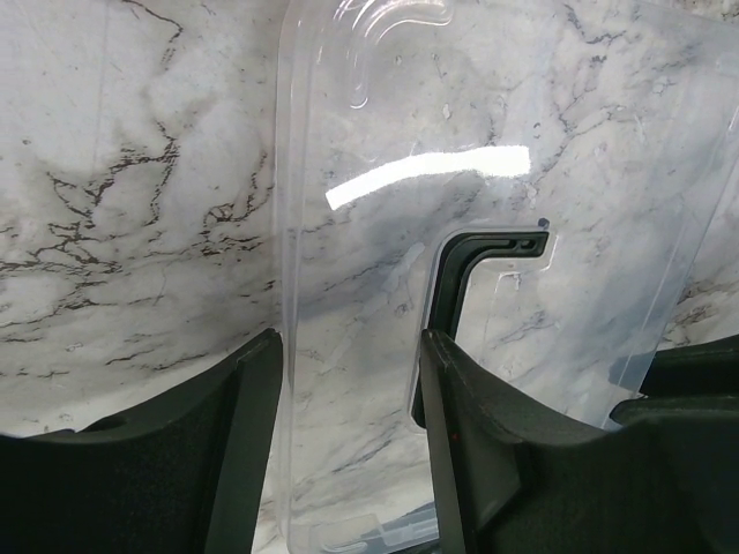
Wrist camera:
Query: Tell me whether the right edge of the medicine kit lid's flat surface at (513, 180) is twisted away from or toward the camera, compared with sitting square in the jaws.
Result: Away
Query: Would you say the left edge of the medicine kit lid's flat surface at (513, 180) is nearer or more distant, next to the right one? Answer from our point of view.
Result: Nearer
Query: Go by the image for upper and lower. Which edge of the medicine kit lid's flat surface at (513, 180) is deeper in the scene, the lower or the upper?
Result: Lower
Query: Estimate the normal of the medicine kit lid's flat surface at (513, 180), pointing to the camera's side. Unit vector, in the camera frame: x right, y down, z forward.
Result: x=0.41, y=0.47, z=-0.78
